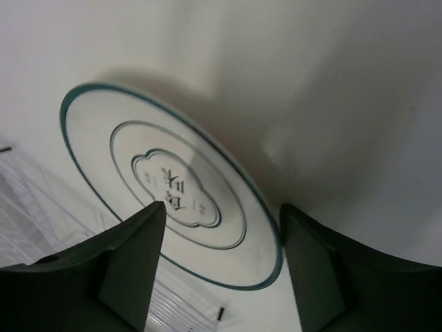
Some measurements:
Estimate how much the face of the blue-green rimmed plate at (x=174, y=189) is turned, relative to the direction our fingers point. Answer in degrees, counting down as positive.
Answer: -5
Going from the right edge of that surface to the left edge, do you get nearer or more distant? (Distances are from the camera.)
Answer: More distant
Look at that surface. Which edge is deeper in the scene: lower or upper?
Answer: The lower edge
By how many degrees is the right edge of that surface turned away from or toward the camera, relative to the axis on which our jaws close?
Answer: 31° toward the camera
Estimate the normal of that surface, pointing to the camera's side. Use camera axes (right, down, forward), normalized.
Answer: [-0.52, 0.60, -0.62]
